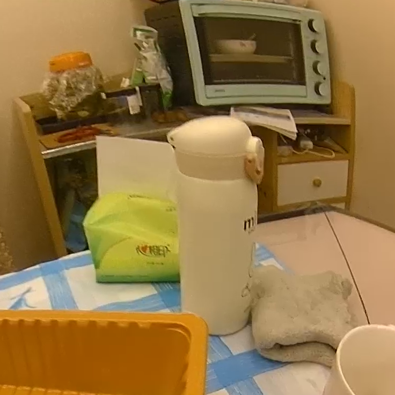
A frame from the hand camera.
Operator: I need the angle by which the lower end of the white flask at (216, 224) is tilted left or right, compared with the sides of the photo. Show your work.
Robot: Ends: lower (209, 334); upper (214, 115)
Result: left by 1°
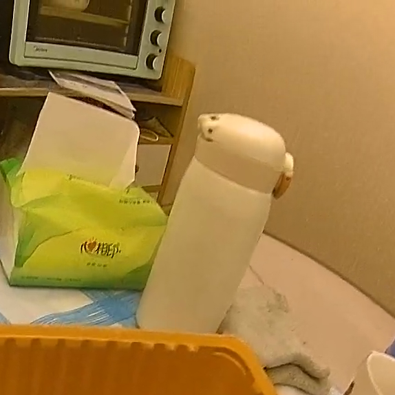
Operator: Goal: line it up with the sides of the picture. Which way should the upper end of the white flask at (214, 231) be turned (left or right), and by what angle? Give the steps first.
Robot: Ends: upper (257, 120); lower (164, 341)
Result: turn it left by 23°
